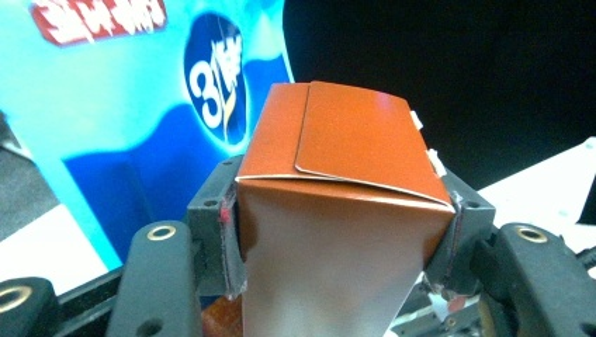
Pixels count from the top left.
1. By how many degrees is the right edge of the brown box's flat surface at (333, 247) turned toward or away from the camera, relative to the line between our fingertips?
toward the camera by 3 deg
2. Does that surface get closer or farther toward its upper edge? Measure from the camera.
closer
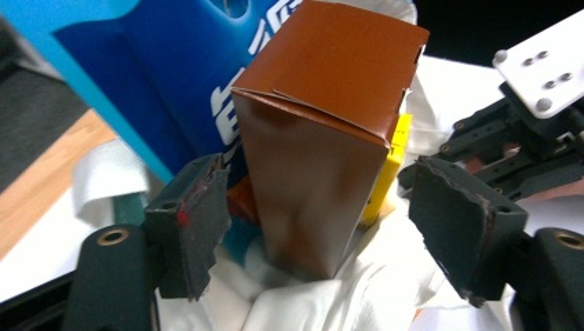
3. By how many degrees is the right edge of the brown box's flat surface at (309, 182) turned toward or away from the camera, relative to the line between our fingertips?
toward the camera by 25 deg
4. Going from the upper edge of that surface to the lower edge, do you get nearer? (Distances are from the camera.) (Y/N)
N
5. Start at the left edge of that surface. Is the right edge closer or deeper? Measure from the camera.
closer
